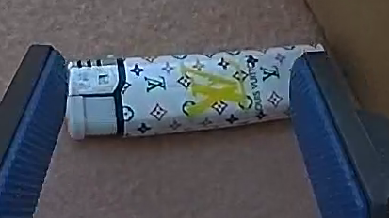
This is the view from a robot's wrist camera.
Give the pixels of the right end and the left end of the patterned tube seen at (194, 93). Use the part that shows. (323, 71) and (64, 109)
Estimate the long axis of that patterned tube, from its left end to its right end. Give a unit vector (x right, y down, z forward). (0.95, -0.15, 0.27)
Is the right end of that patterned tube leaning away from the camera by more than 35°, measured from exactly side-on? No.
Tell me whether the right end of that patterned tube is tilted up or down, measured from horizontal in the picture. Up.
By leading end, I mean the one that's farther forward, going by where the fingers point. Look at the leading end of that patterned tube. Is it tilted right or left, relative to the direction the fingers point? Right.
